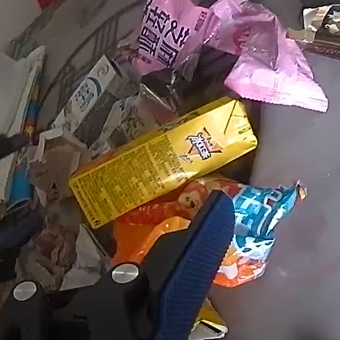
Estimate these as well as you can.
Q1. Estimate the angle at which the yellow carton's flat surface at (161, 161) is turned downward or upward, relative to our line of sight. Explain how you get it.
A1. Normal (right, down, forward): (0.01, 0.22, -0.98)
Result: 11 degrees downward

